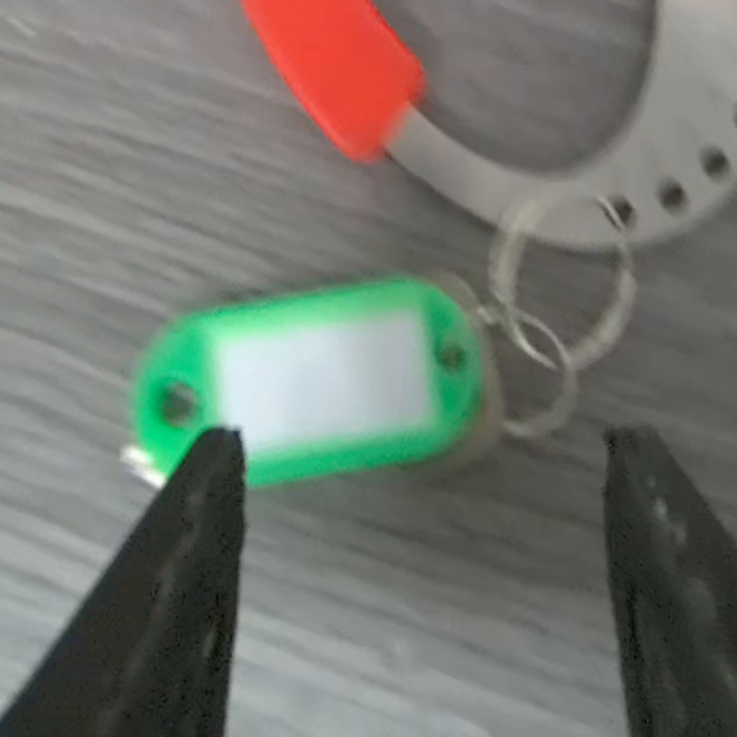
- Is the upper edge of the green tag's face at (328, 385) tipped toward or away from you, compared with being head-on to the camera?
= Toward me
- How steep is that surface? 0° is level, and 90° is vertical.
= 2°
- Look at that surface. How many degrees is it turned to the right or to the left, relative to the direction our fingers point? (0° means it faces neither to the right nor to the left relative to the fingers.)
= 1° to the right
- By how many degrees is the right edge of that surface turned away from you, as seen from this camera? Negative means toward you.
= -5
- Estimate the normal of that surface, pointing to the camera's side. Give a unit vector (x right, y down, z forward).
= x=-0.05, y=0.15, z=-0.99
